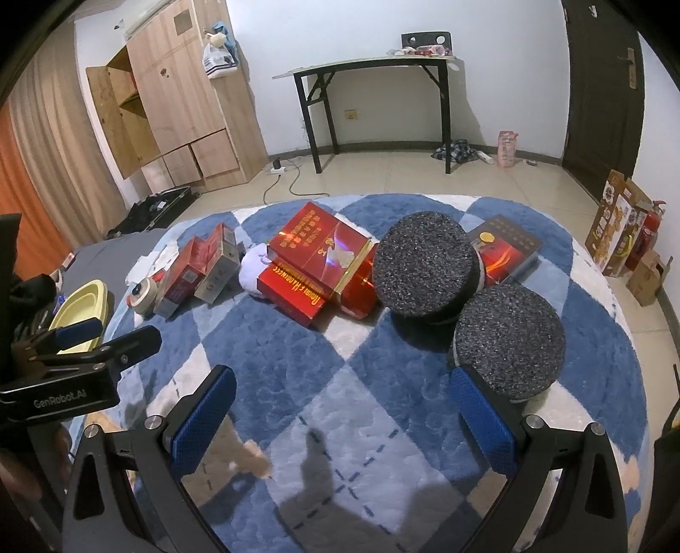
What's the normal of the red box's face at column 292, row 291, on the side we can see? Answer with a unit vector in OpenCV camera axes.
x=0.19, y=-0.38, z=-0.90
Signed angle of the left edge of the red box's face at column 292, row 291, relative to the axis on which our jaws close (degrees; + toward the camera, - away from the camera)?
12
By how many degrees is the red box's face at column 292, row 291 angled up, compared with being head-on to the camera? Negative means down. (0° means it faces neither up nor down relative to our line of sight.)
19
